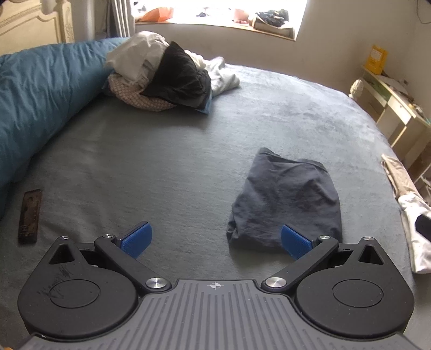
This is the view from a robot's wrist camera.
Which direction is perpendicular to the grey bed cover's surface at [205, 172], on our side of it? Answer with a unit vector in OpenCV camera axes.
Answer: (0.10, -0.62, -0.78)
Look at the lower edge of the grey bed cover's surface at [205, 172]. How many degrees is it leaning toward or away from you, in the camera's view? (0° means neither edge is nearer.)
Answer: Toward me by 39°
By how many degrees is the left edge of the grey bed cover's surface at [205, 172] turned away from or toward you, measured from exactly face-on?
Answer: Toward me by 4°
